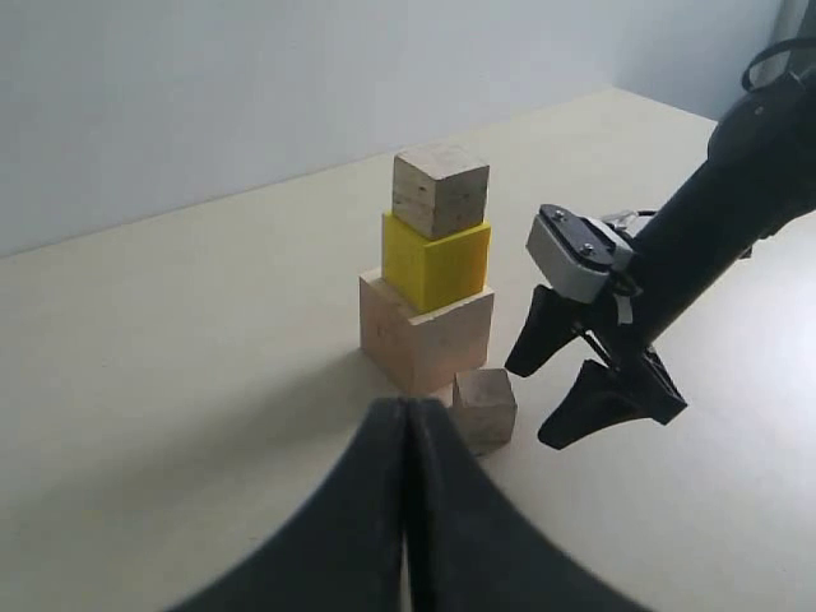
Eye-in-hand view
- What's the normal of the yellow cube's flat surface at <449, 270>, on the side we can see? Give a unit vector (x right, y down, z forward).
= [0.52, 0.52, -0.68]
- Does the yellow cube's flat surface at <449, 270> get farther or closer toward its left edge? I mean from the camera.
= Closer
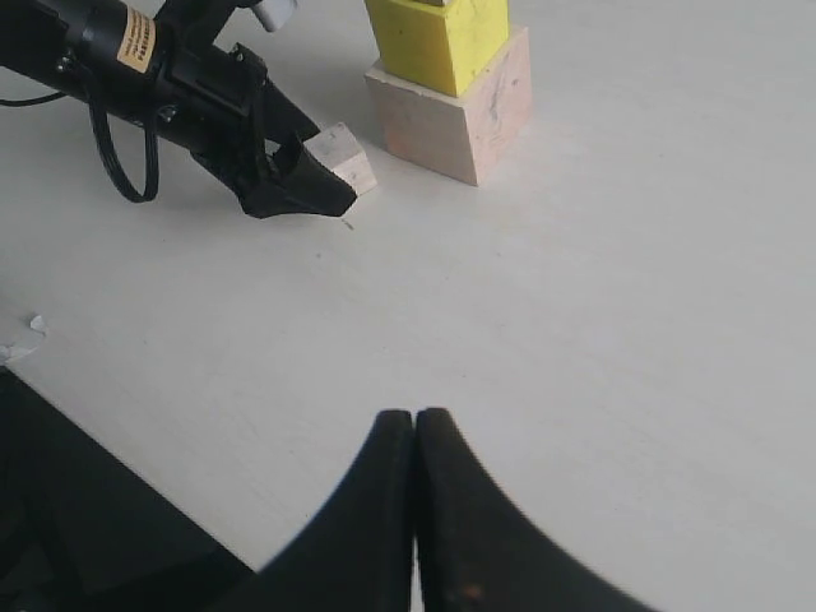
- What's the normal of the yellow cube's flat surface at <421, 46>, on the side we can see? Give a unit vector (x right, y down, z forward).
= [-0.56, 0.78, -0.27]
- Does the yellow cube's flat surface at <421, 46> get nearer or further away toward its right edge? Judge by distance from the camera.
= Nearer
